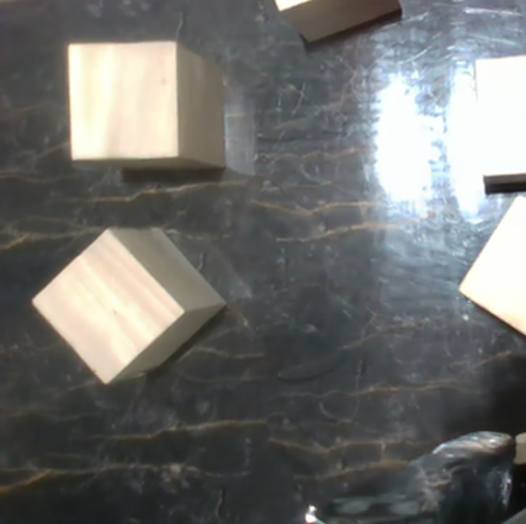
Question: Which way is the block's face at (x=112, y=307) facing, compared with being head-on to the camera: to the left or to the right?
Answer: Left.

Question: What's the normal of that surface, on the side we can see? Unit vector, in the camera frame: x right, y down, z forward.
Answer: (-0.26, 0.01, -0.97)

